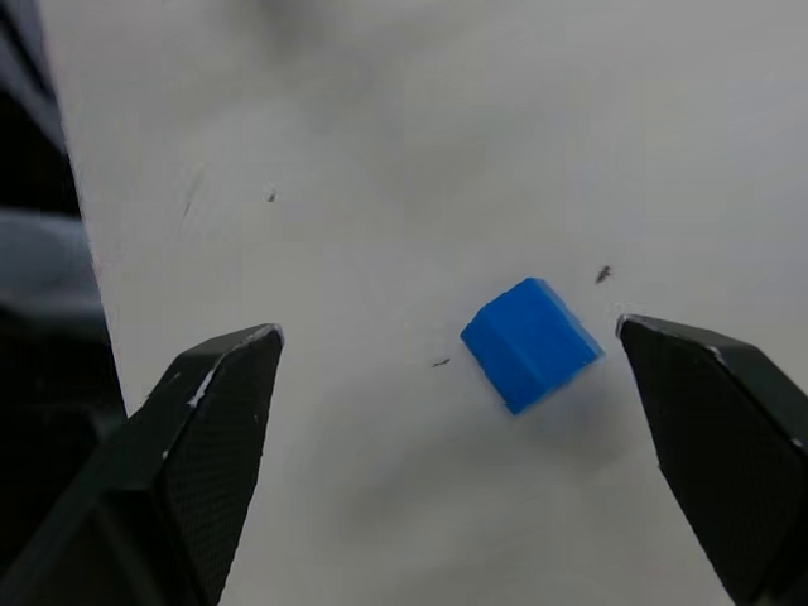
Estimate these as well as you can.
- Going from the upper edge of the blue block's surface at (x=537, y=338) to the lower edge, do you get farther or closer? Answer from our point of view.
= closer
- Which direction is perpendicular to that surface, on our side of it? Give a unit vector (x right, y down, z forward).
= (-0.40, -0.43, -0.81)
